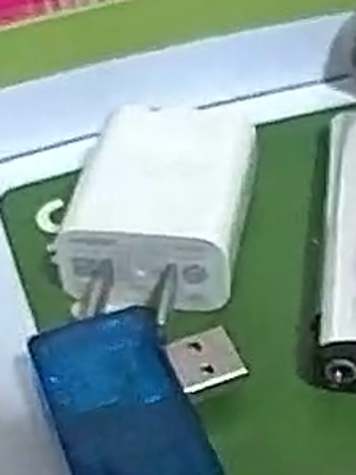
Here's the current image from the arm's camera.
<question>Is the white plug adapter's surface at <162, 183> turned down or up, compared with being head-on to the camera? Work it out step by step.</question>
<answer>Normal (right, down, forward): x=-0.03, y=-0.73, z=-0.68
Result: Up</answer>
